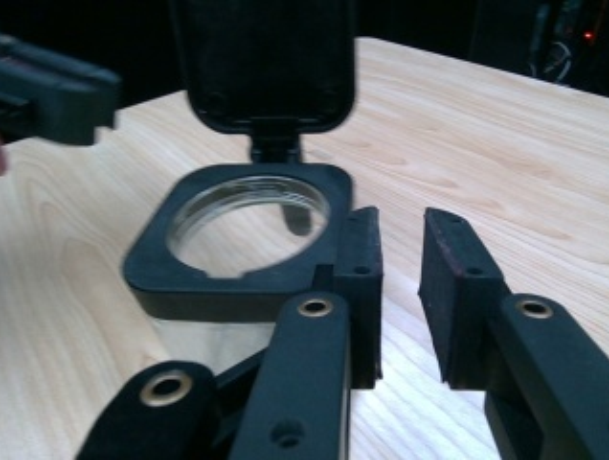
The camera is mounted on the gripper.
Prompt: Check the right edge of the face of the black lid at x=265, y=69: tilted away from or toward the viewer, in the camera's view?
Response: Toward the viewer

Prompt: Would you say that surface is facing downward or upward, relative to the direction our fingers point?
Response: Downward

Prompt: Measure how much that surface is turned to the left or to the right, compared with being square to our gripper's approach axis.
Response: 0°

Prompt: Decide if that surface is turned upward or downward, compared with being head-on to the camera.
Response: Downward

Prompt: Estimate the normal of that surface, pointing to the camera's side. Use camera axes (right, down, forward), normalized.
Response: x=-0.13, y=0.48, z=-0.87

